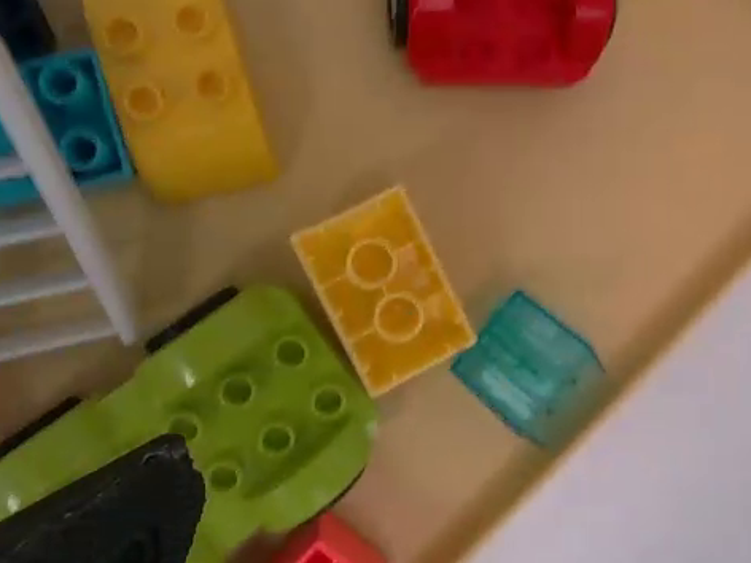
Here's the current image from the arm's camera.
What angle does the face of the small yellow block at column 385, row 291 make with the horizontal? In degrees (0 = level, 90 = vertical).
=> 6°
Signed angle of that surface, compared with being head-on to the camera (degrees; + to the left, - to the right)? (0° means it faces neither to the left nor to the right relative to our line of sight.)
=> 0
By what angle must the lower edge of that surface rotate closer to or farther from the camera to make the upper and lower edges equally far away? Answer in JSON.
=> {"turn": "closer", "degrees": 2}
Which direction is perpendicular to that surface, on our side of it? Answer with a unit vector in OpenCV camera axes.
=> x=-0.02, y=0.02, z=-1.00
